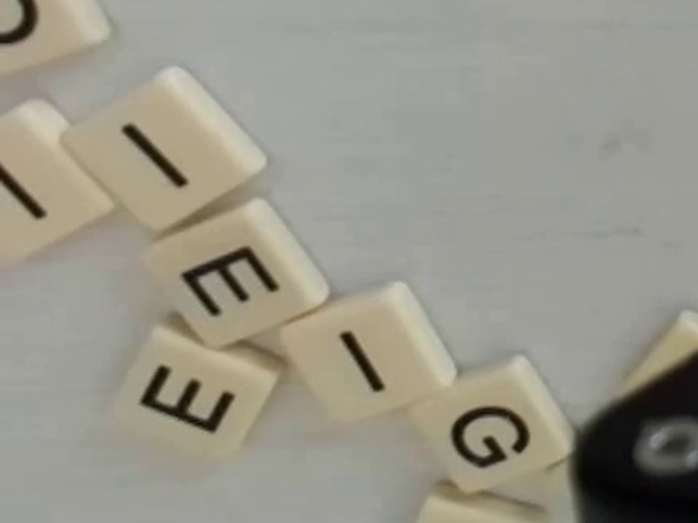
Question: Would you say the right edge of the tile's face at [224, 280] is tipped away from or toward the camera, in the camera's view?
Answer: toward

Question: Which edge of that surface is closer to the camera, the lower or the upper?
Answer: upper

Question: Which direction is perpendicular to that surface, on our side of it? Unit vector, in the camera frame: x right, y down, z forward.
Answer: x=-0.40, y=0.49, z=-0.77

